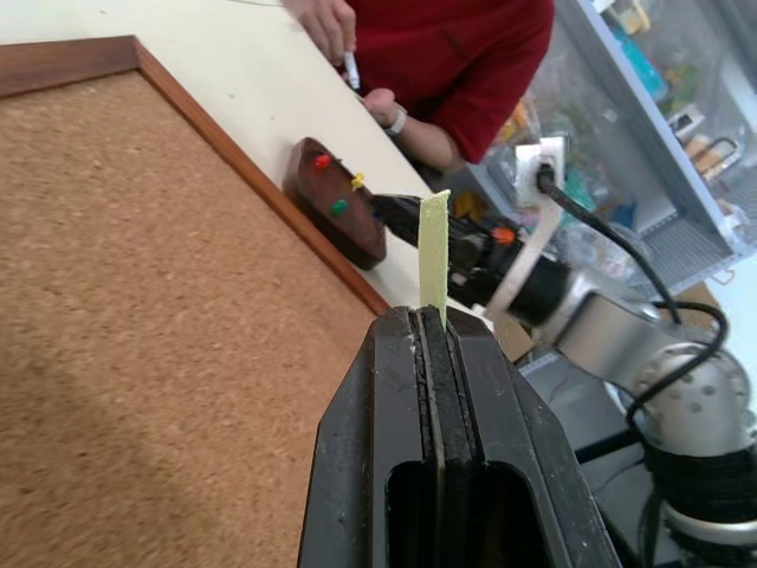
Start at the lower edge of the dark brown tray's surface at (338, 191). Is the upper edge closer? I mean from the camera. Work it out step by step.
Normal (right, down, forward): (0.74, -0.52, -0.42)
Result: no
